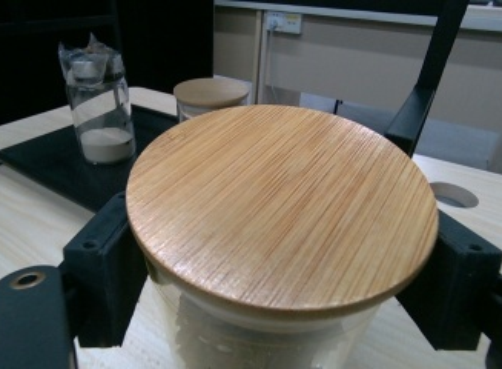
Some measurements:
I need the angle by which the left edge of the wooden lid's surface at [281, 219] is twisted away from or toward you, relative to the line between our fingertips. 0 deg
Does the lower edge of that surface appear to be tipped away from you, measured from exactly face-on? No
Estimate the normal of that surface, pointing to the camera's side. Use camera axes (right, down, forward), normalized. (0.04, -0.74, -0.67)
